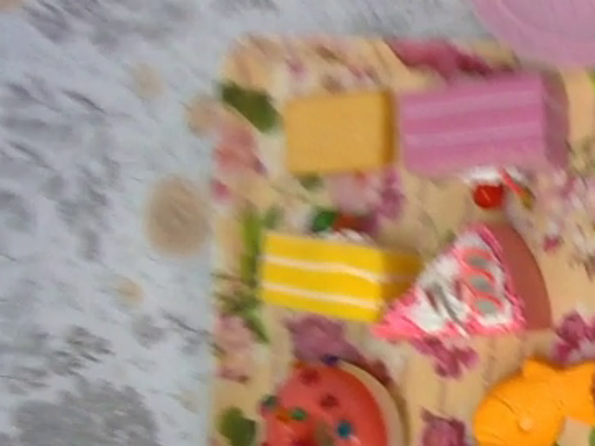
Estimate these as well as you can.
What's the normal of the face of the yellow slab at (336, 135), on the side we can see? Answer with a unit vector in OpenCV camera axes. [-0.66, -0.08, -0.74]
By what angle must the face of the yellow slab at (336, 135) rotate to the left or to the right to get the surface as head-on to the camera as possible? Turn it 39° right
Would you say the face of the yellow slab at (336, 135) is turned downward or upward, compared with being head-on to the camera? Up
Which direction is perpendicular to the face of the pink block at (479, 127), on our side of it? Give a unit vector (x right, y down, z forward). [-0.64, -0.09, -0.76]
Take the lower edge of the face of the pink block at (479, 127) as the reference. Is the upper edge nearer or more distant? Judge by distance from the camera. More distant
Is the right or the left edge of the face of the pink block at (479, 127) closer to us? Right
